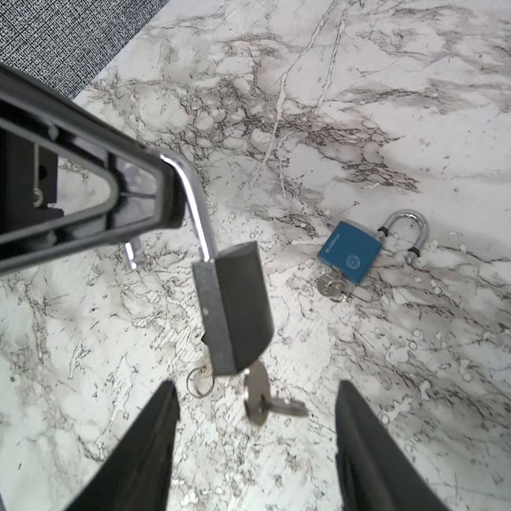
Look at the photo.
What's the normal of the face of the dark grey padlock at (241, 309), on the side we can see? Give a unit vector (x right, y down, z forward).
(0.75, -0.06, -0.66)
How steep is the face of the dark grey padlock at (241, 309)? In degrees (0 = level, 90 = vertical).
70°.
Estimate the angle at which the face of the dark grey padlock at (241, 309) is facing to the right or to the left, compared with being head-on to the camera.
46° to the right.
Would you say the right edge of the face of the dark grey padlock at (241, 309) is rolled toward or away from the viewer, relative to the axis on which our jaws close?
Away from the viewer.
